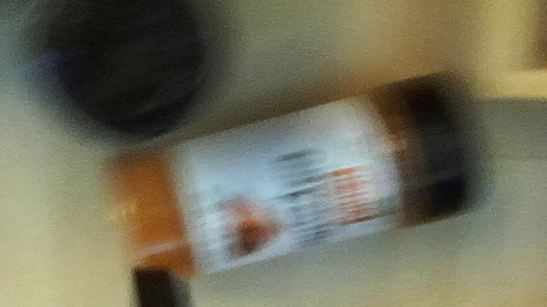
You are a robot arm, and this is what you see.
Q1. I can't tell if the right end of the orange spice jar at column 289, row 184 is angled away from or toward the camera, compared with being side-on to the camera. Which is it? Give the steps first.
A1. Ends: right column 470, row 135; left column 121, row 229
Axis, left to right (right, down, forward): [0.95, -0.25, 0.16]
Result: Away.

